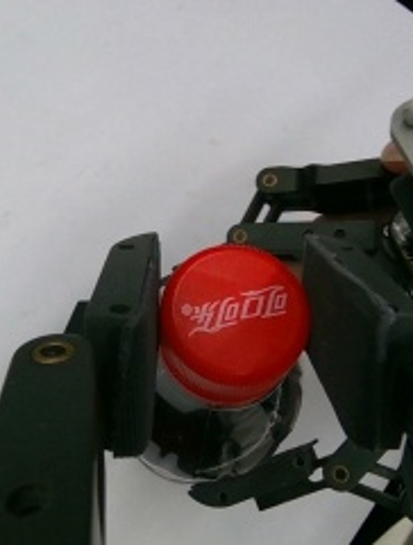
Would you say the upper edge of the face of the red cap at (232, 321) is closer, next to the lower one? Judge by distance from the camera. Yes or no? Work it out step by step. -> Normal (right, down, forward): x=0.09, y=-0.34, z=-0.94
Result: no
